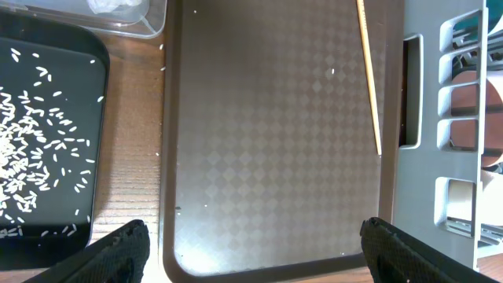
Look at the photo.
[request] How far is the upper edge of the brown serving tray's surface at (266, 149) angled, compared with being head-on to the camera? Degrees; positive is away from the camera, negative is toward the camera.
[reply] -3
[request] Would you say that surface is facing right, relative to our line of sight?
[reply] yes
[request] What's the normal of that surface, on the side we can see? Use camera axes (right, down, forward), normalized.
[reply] (0.33, 0.02, -0.94)
